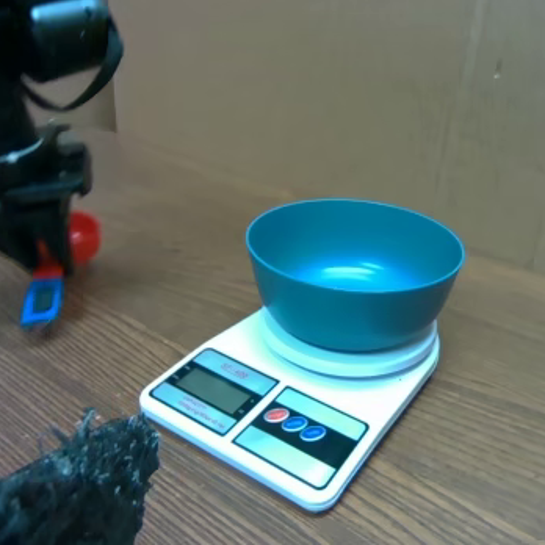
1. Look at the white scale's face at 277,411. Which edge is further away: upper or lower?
upper
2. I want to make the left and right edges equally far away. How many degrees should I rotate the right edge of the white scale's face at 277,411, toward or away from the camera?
turn it away from the camera by 5 deg
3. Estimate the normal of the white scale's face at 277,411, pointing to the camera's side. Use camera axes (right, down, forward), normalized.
(-0.04, -0.84, -0.54)
